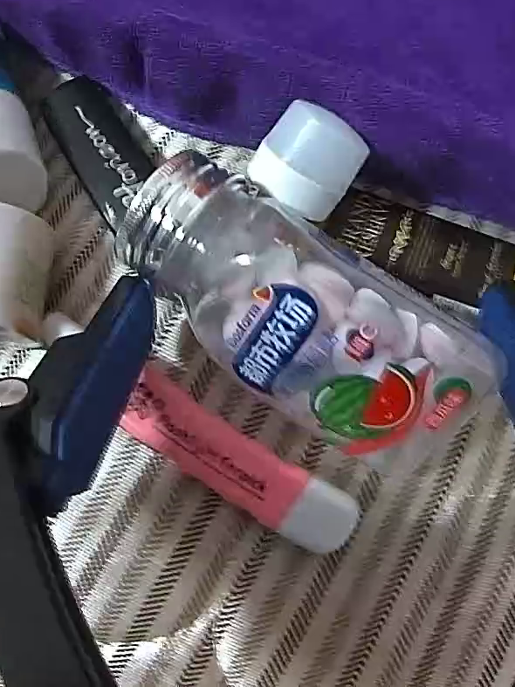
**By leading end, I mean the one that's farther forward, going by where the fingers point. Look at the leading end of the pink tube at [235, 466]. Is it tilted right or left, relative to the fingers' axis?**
left

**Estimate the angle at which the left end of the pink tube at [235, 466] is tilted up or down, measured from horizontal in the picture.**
36 degrees up

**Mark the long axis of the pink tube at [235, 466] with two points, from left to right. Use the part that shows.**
[130, 383] and [348, 539]

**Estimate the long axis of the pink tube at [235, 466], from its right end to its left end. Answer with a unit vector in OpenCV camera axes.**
x=-0.80, y=-0.57, z=0.21

